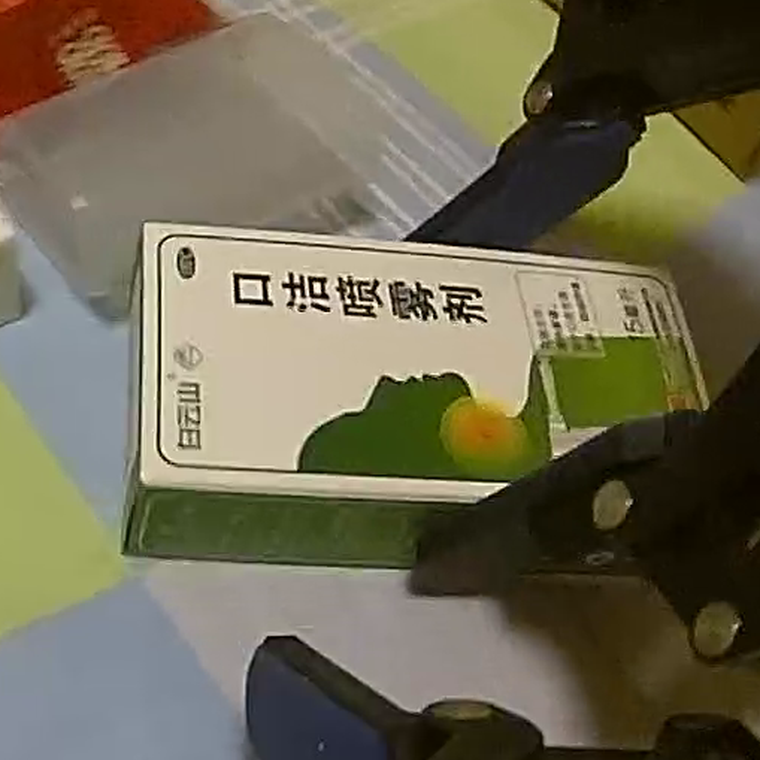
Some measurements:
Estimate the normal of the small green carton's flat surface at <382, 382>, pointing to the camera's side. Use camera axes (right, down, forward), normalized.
x=0.28, y=-0.48, z=-0.83
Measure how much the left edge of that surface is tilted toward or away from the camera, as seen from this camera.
19 deg toward the camera
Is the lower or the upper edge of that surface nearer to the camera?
the lower edge
